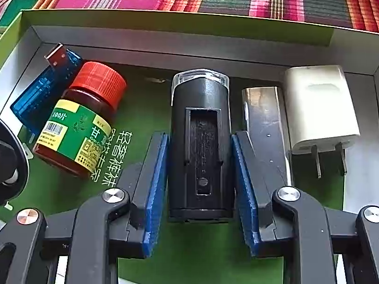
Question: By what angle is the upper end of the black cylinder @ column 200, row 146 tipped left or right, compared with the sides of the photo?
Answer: left by 1 deg

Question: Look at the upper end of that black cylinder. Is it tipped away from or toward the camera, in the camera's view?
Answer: away

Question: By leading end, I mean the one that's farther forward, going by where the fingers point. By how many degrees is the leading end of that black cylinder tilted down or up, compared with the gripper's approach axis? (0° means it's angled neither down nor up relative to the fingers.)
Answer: up by 44 deg

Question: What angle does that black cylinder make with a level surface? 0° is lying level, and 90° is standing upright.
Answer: 6 deg

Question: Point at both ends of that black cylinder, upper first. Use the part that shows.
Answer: column 199, row 70 and column 202, row 221

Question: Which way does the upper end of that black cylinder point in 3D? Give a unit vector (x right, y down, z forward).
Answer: (-0.01, -0.96, 0.29)

